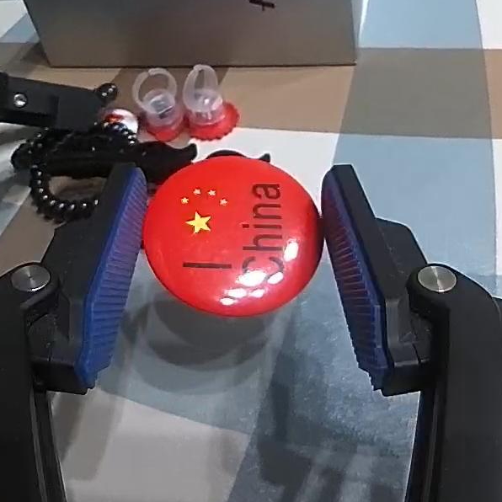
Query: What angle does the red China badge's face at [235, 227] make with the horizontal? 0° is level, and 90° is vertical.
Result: 16 deg
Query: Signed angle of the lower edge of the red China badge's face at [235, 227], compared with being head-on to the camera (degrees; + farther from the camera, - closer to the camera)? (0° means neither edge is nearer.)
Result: -30
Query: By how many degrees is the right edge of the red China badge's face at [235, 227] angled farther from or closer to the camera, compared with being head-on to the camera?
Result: 4 deg farther
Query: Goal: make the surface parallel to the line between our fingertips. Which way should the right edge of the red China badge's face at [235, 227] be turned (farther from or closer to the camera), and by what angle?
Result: Turn it 3 deg closer to the camera
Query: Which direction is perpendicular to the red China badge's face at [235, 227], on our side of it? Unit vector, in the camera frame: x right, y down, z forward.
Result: (0.08, -0.46, -0.88)
